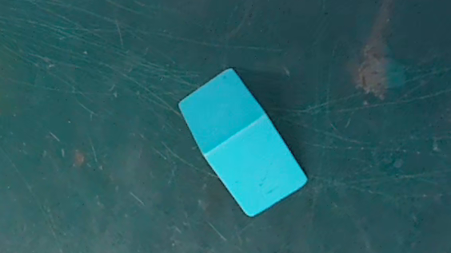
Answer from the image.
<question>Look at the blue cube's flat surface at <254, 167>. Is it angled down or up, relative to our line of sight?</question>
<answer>down</answer>
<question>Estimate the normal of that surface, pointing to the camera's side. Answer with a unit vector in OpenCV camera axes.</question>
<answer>(0.35, 0.51, -0.79)</answer>
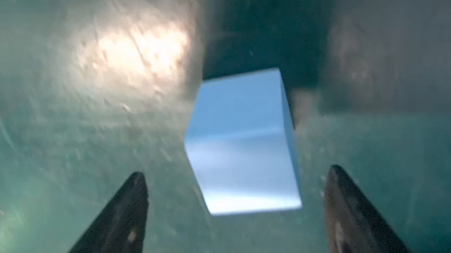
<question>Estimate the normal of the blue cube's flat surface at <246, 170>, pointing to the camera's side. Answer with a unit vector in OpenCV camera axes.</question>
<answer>(-0.12, 0.64, -0.76)</answer>
